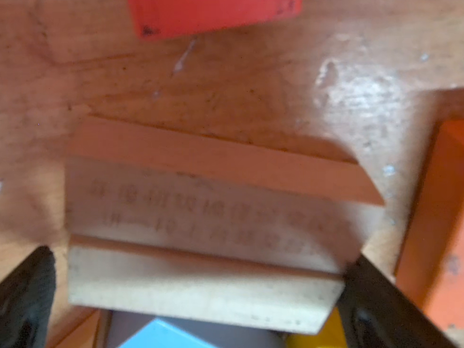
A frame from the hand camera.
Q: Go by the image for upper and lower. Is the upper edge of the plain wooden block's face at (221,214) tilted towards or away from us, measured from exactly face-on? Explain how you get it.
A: Normal (right, down, forward): x=0.09, y=0.62, z=-0.78
Result: Towards us
